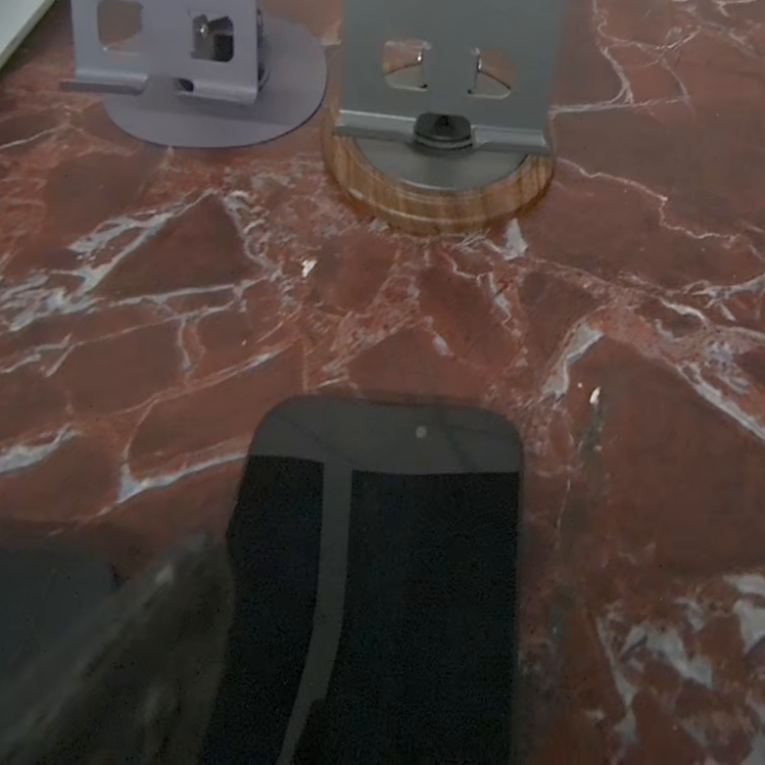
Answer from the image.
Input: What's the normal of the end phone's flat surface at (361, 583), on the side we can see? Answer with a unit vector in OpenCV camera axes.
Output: (-0.07, -0.46, -0.89)
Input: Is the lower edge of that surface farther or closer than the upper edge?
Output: closer
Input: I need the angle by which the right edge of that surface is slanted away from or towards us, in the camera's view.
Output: 5° towards
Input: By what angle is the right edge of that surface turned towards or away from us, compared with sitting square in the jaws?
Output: 7° away
